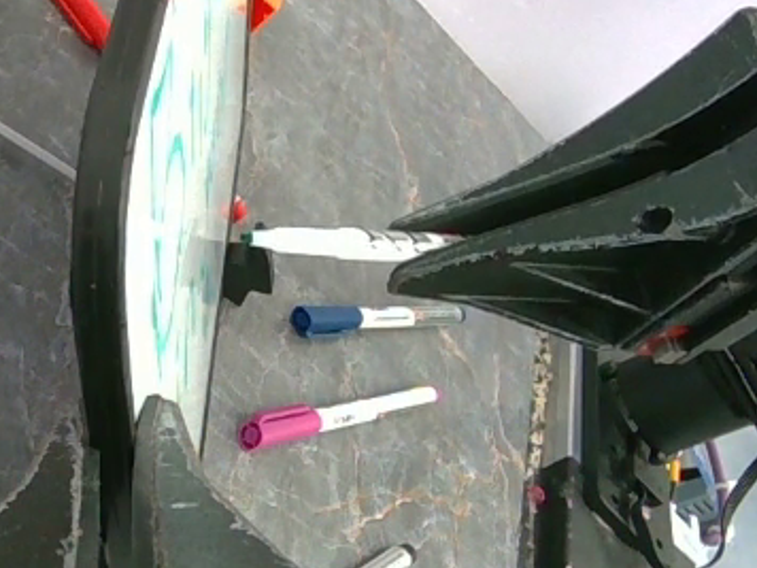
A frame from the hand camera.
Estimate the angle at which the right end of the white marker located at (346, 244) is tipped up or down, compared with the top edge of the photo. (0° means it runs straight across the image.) 3° down
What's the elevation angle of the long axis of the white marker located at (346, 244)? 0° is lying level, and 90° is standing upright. 29°
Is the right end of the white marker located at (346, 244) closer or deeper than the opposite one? Deeper
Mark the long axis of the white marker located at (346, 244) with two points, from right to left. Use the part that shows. (453, 249) and (243, 239)
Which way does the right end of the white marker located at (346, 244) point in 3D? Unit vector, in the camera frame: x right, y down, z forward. (0.93, 0.04, 0.38)
